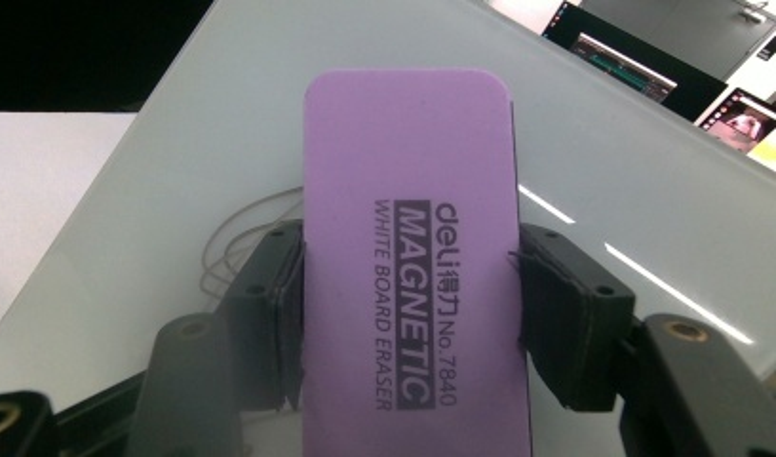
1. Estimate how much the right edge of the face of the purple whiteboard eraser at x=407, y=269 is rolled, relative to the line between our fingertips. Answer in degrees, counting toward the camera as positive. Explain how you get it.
Normal (right, down, forward): [0.01, -0.10, -0.99]
Line between the fingertips: [1.00, 0.01, 0.04]
Result: 2
